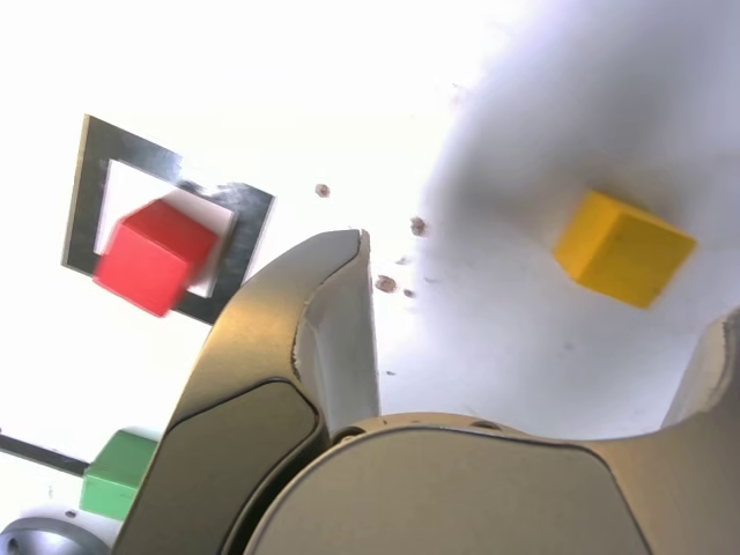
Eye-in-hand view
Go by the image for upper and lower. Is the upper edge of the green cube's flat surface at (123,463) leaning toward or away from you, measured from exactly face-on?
away

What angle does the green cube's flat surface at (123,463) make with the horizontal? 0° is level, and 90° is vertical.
88°

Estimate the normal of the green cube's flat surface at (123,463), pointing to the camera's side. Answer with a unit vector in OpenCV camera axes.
x=0.32, y=-0.83, z=-0.46

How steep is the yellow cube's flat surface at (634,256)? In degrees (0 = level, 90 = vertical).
2°

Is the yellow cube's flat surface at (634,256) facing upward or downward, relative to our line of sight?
down

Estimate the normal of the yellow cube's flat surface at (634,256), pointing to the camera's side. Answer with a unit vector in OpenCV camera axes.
x=-0.09, y=0.44, z=-0.89

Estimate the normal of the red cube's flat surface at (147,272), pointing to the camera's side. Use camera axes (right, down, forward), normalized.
x=-0.04, y=0.42, z=-0.91

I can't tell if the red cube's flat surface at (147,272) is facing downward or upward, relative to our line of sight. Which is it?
down

